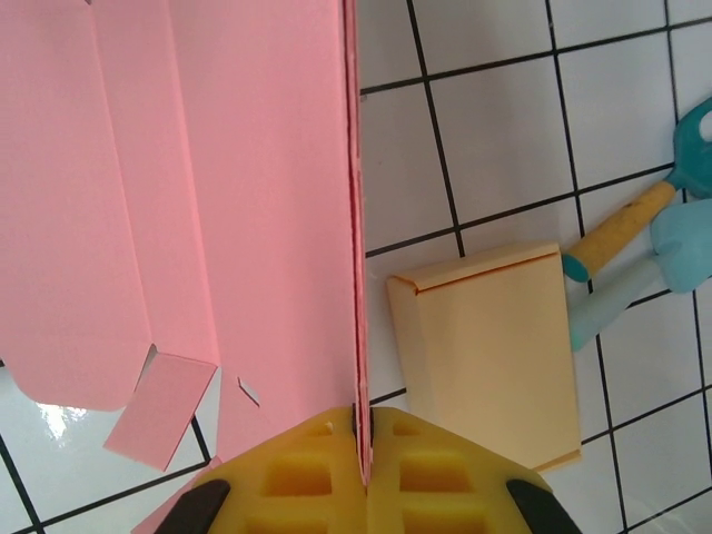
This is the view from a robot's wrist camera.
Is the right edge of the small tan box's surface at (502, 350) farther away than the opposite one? yes
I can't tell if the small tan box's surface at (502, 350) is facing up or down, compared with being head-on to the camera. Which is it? down
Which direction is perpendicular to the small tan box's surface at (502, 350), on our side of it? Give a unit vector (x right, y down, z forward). [0.26, 0.12, -0.96]
